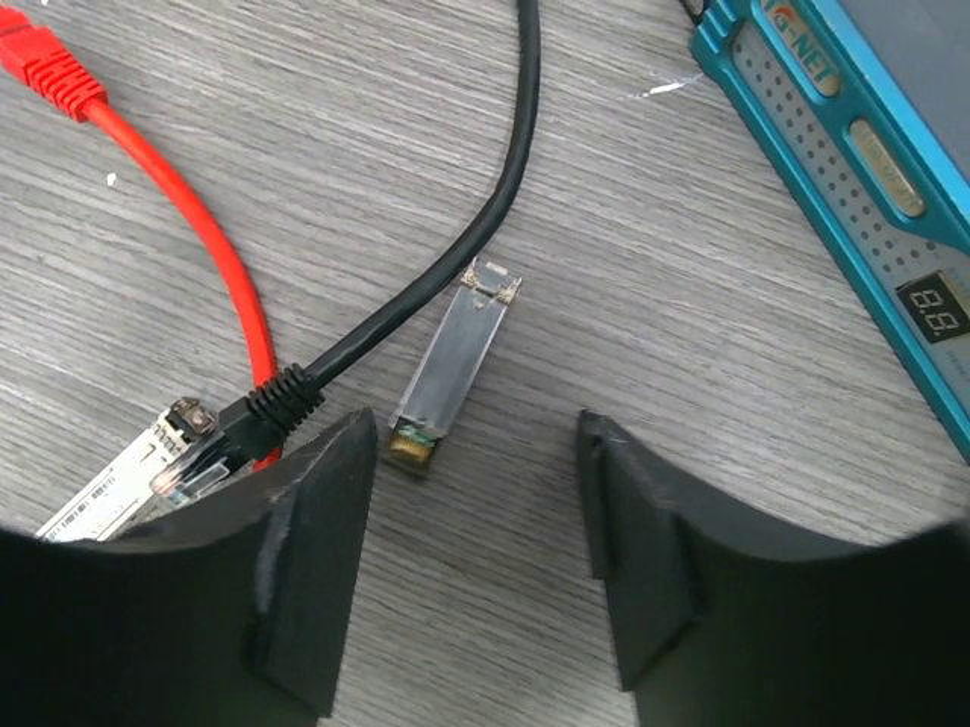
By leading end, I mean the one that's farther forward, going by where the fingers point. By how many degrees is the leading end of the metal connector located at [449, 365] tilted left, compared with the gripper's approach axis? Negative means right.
-28
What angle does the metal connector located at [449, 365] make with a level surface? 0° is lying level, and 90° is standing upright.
4 degrees
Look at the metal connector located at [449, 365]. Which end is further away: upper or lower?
the upper end
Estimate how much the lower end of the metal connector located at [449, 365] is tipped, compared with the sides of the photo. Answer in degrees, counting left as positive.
27
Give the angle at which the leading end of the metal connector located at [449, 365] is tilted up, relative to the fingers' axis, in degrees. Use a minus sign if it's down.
25
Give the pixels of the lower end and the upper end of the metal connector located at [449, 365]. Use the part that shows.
[397, 465] and [500, 267]
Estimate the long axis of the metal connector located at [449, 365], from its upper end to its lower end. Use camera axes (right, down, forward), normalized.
[-0.44, 0.87, -0.23]
